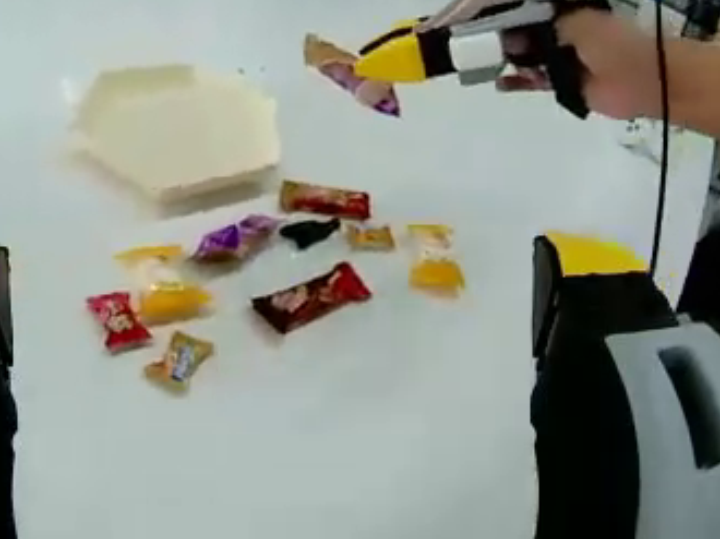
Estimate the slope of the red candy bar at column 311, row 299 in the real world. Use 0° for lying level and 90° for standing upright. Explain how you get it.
Ends: left column 258, row 321; right column 363, row 276
Axis, right to left (right, down, forward): (-0.69, 0.33, -0.64)
Up: (0.30, -0.62, -0.72)
Result: 3°
